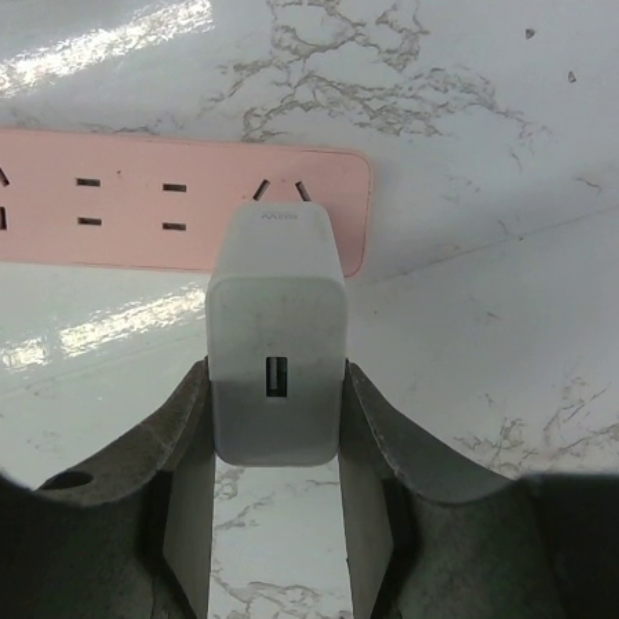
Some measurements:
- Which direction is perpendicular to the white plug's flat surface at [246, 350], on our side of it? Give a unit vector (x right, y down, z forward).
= (0.05, 0.41, -0.91)
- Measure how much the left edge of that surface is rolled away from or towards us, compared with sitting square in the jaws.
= 1° towards
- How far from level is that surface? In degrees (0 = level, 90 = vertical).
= 8°
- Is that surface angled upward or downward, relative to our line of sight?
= down
